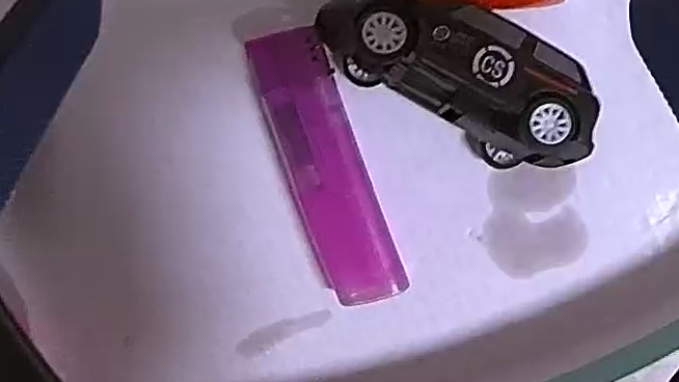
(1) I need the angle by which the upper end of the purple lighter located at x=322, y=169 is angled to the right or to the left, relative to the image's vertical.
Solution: 21° left.
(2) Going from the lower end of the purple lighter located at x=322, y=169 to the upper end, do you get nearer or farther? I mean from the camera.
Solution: Nearer.
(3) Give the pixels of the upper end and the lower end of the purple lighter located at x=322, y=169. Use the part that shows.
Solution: x=274, y=32 and x=376, y=302
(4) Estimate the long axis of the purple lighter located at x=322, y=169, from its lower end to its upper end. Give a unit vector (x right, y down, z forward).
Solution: x=-0.32, y=-0.92, z=-0.20
